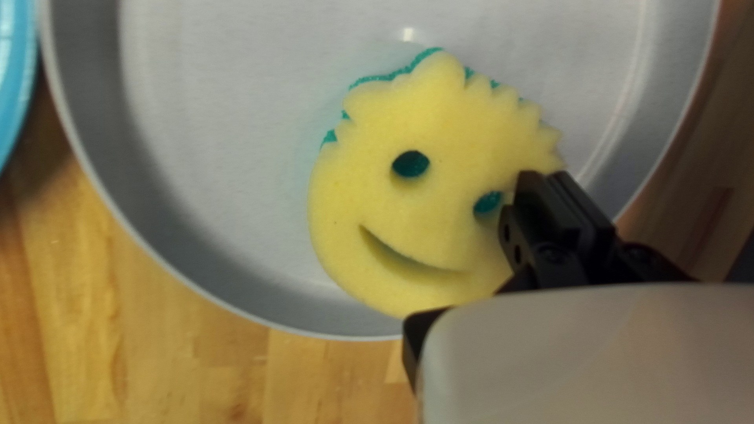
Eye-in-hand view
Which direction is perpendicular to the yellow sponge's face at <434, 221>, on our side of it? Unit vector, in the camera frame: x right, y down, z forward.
(0.03, 0.35, -0.93)
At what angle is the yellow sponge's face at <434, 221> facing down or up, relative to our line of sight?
down by 22°
